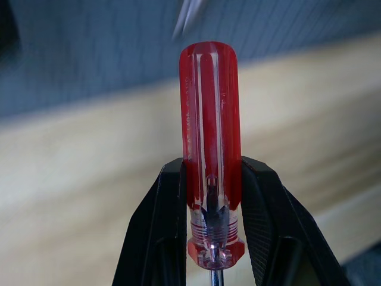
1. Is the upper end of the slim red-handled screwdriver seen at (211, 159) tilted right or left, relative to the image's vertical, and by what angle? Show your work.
Ends: upper (206, 41); lower (215, 285)
Result: left by 2°
